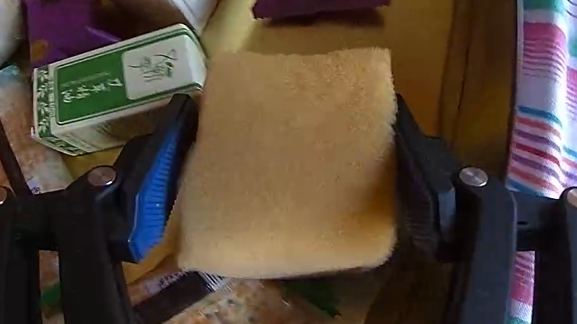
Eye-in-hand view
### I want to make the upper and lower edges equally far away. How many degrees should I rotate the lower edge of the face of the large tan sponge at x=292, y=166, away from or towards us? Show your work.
Normal (right, down, forward): x=-0.03, y=-0.28, z=-0.96
Result: Turn it 16° away from us

